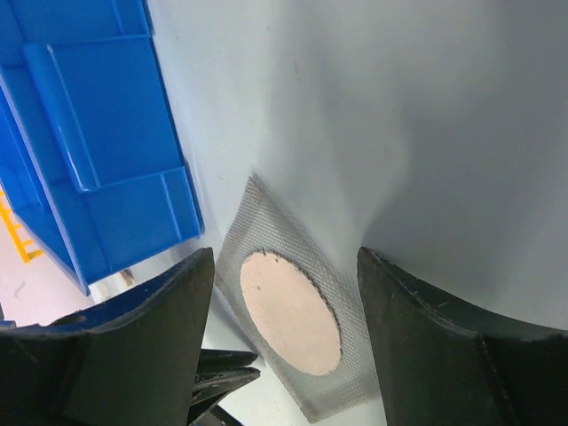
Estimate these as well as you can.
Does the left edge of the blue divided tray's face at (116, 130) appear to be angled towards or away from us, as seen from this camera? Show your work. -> Normal (right, down, forward): (0.75, 0.13, -0.65)
Result: Towards
